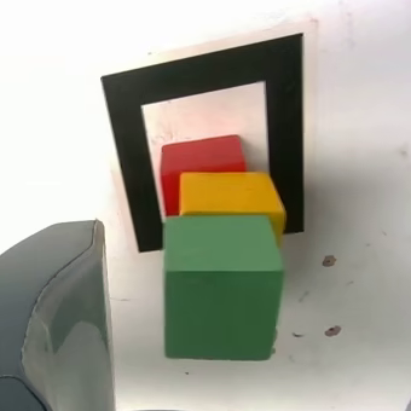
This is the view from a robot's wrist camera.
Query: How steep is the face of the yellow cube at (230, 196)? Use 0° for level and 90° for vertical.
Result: 88°
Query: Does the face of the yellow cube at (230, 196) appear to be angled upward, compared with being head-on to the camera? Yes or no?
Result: yes
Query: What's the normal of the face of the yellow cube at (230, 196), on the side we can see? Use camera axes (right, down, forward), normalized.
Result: x=0.04, y=-0.88, z=-0.47
